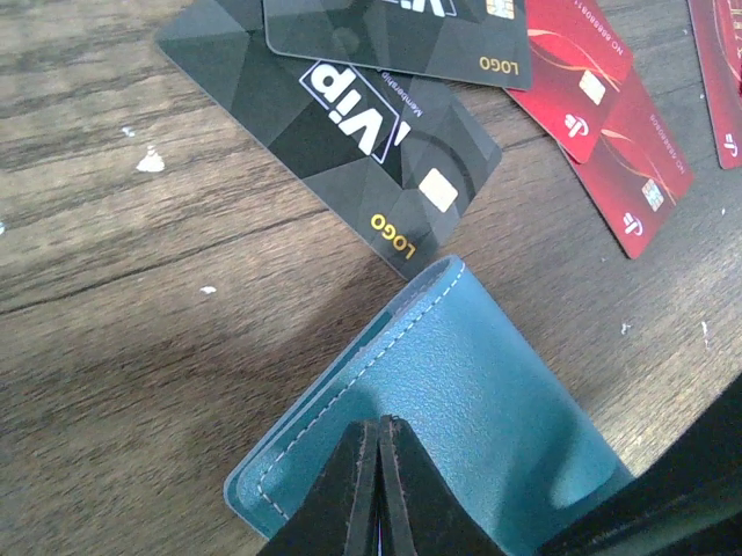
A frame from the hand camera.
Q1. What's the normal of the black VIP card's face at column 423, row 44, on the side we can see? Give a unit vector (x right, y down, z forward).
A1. (0.40, -0.06, -0.91)

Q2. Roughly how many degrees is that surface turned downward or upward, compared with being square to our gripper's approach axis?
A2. up by 28°

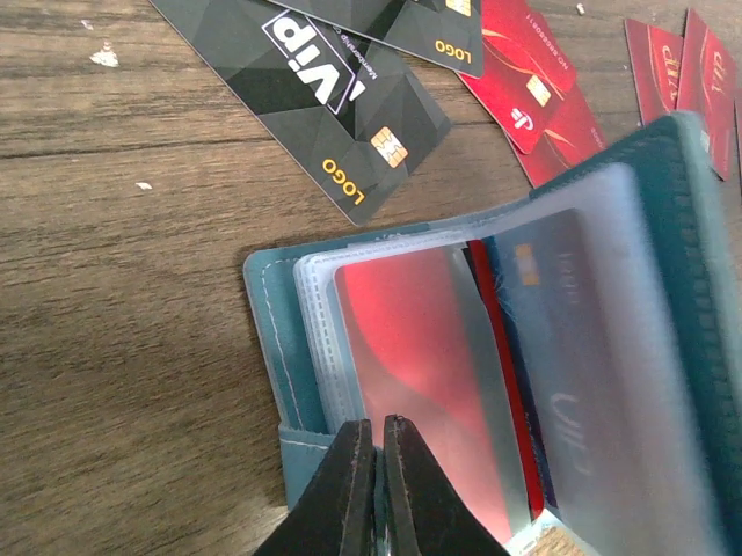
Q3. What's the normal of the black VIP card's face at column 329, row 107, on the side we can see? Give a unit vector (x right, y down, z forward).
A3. (0.48, -0.13, -0.87)

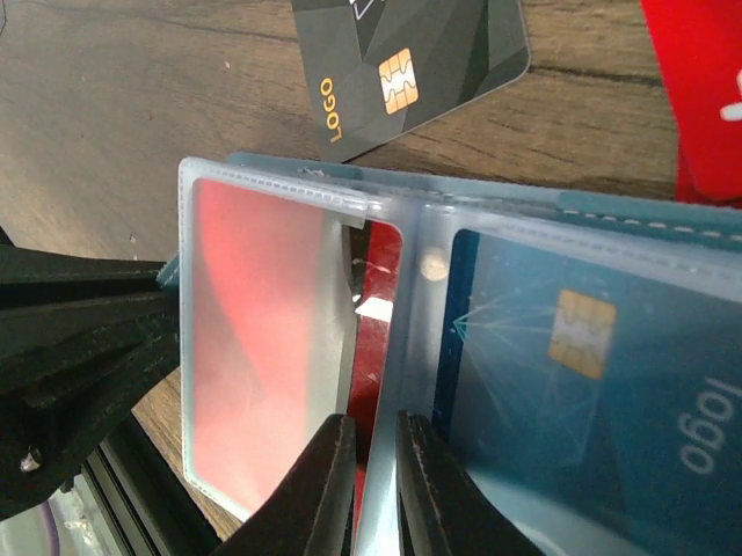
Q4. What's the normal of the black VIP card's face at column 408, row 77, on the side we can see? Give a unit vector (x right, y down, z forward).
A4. (-0.68, 0.11, -0.73)

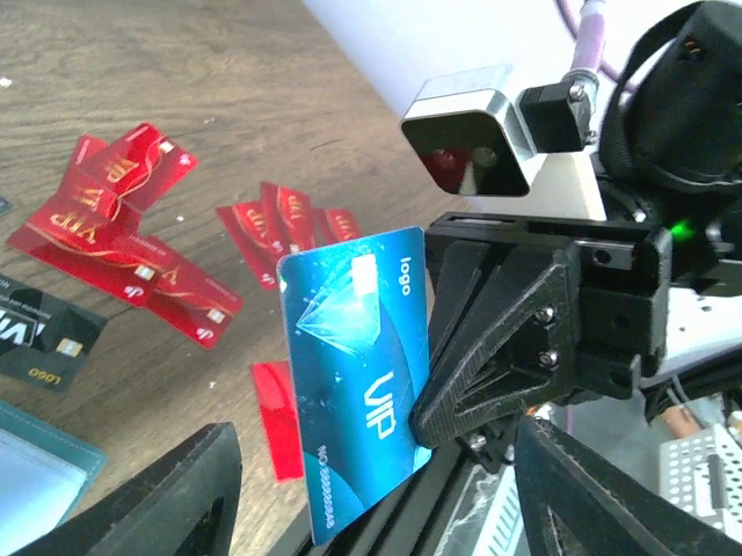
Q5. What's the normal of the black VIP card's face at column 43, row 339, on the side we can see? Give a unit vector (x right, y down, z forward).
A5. (0.60, -0.50, -0.63)

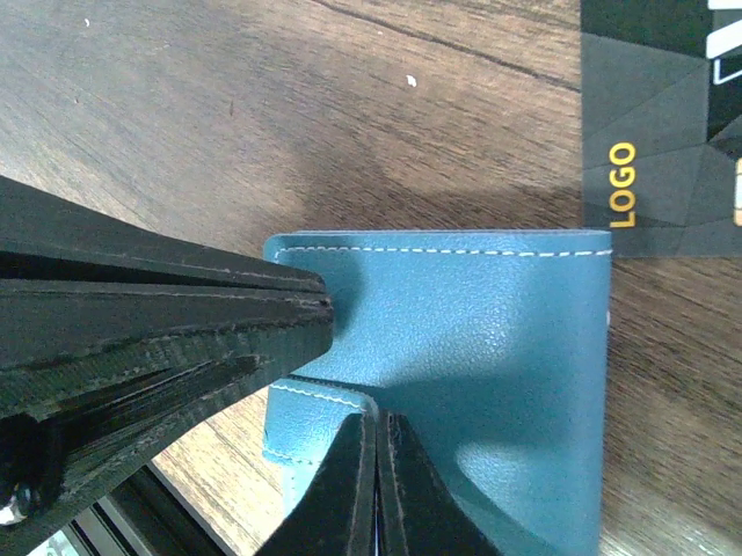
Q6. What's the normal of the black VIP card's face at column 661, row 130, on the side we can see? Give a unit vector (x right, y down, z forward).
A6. (-0.53, 0.16, -0.83)

